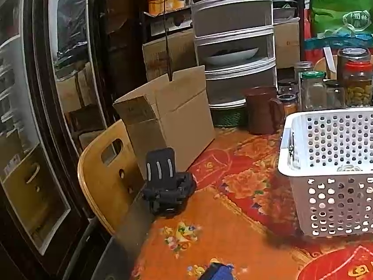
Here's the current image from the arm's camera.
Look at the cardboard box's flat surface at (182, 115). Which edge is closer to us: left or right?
the left edge
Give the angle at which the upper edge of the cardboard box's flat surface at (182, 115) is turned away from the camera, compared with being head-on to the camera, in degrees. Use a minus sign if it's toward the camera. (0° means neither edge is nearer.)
5
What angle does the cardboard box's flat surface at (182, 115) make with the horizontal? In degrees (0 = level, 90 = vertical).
90 deg
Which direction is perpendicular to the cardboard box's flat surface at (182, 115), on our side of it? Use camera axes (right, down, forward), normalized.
[0.82, -0.03, -0.57]
